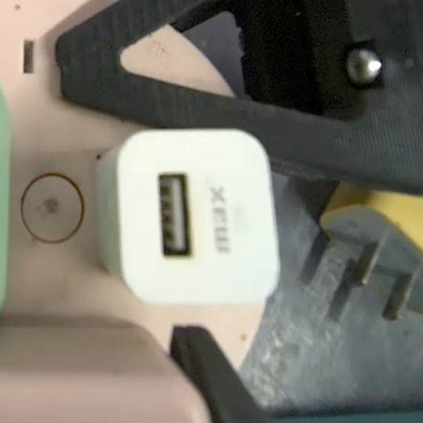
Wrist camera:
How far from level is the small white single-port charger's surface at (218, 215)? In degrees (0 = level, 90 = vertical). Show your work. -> Normal (right, down, forward): (0.31, 0.03, -0.95)
Up: (0.50, -0.23, -0.83)
Result: 20°
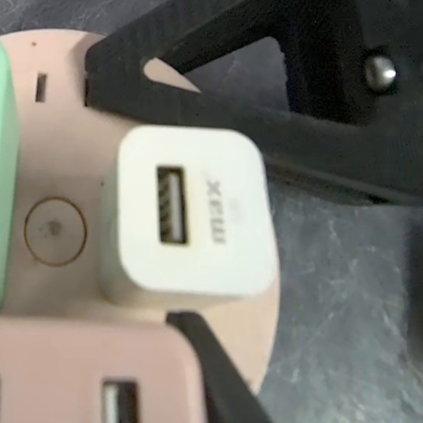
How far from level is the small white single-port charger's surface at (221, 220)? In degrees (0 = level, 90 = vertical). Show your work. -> Normal (right, down, forward): (0.30, -0.33, -0.89)
Up: (0.43, -0.32, -0.84)
Result: 9°
